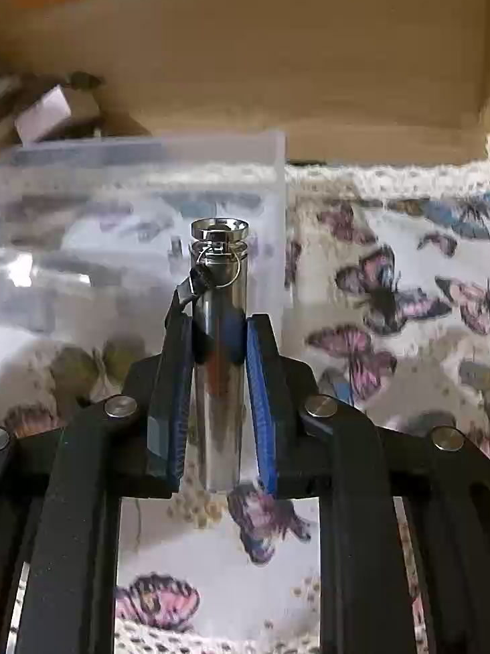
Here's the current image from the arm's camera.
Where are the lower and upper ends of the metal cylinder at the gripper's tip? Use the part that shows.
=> [218, 491] and [225, 217]
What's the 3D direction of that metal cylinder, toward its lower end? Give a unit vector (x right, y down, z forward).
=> (-0.03, 0.98, 0.20)
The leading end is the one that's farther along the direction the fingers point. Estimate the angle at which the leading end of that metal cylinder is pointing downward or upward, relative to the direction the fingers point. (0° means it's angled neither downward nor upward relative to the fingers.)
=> 73 degrees up
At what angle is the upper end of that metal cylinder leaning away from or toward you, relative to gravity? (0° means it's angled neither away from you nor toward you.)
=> 37 degrees away
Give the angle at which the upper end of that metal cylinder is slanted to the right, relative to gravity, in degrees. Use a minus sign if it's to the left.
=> 11
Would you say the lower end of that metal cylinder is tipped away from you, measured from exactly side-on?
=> Yes
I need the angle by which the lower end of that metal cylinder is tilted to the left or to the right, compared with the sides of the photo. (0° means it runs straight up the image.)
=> 1 degree left
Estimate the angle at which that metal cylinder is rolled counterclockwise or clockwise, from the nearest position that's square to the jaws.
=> 1 degree CW
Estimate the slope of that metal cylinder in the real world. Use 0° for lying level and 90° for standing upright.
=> 52 degrees
